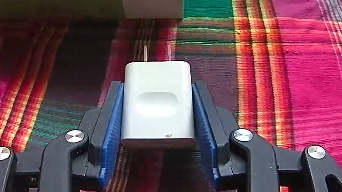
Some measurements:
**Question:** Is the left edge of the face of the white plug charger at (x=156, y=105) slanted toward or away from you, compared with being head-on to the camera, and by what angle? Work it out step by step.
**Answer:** Normal (right, down, forward): [-0.01, -0.34, -0.94]
Result: 4° away

